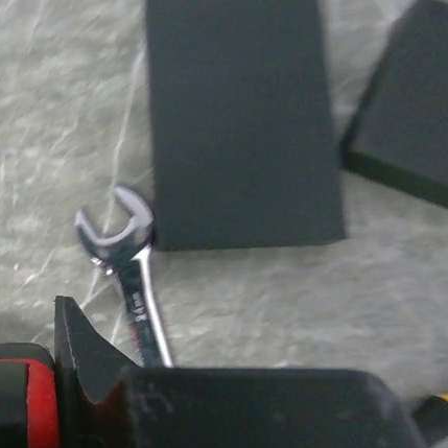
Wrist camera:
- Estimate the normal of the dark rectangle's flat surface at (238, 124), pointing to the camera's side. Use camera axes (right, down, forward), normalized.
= (0.19, -0.18, -0.97)
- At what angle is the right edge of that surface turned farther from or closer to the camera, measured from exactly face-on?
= farther from the camera by 12 degrees
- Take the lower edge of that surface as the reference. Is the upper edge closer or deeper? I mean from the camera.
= deeper
